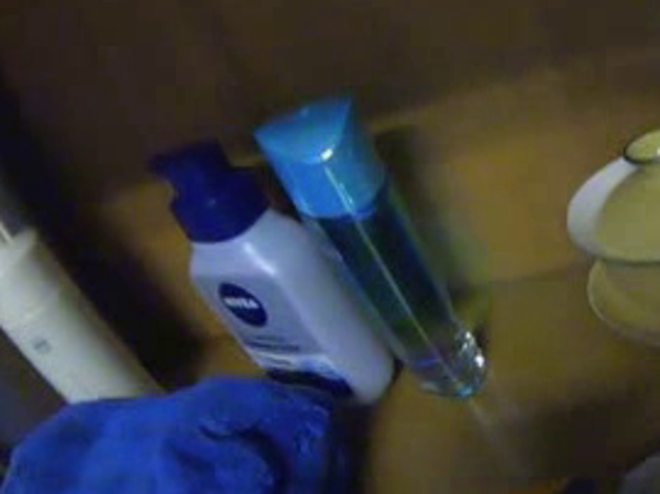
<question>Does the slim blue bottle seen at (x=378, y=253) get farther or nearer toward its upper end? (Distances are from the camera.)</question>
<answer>nearer</answer>
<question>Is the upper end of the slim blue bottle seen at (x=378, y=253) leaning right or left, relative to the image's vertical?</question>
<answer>left</answer>
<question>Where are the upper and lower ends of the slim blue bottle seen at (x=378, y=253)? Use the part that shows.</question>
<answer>(x=298, y=107) and (x=471, y=393)</answer>
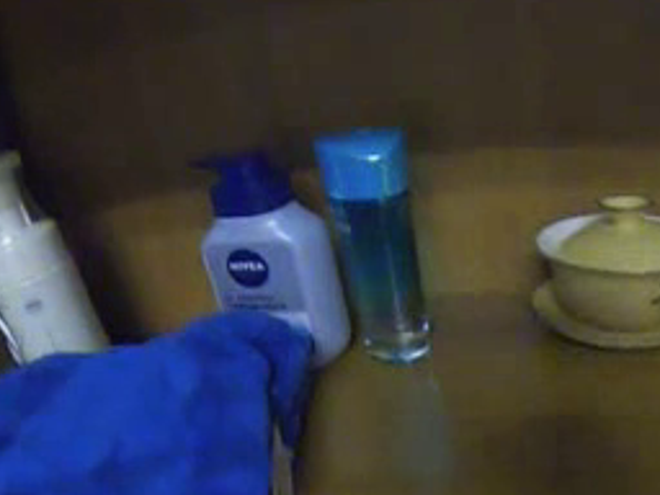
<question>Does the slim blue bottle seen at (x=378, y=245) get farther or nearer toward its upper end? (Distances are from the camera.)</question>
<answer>nearer</answer>
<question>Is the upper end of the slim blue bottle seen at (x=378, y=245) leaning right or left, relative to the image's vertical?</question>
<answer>left</answer>
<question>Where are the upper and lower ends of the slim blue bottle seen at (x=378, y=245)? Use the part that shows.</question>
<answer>(x=359, y=130) and (x=400, y=362)</answer>
